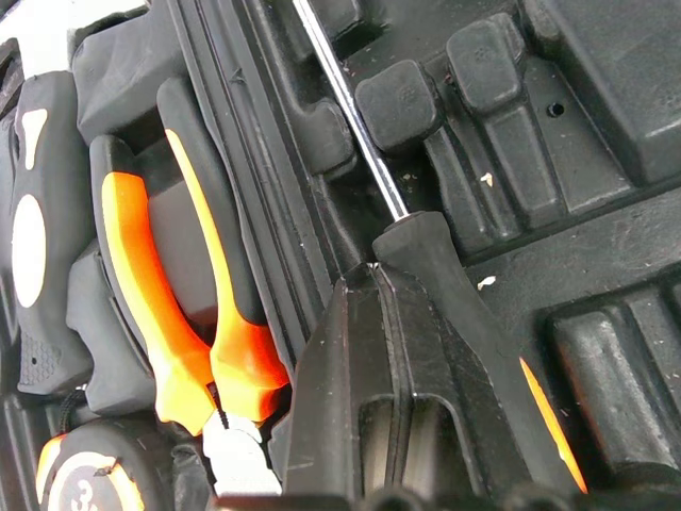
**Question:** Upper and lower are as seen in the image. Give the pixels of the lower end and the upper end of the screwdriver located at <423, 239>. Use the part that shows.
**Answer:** <566, 493> and <287, 4>

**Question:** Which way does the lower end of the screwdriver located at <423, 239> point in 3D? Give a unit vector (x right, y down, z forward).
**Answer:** x=0.43, y=0.86, z=-0.27

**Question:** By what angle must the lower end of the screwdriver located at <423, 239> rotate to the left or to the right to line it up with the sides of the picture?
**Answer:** Turn it left by 30°

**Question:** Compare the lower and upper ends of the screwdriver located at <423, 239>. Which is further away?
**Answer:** Upper

